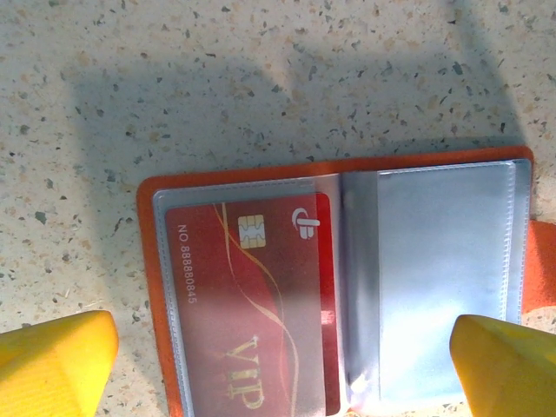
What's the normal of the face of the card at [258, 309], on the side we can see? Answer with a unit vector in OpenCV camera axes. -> x=0.10, y=0.18, z=-0.98
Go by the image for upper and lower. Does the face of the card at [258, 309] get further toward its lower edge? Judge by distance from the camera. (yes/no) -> Yes.
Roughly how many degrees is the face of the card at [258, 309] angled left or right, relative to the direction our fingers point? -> 7° right.
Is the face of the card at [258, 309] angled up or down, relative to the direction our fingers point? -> Up.
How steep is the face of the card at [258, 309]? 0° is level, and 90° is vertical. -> 2°.
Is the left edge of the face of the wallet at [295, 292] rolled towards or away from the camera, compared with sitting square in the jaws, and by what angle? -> 8° towards.
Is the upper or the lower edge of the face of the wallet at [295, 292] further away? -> Lower.
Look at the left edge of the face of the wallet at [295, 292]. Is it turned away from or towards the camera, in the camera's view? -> Towards.
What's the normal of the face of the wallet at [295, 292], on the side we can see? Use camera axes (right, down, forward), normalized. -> x=0.12, y=0.17, z=-0.98
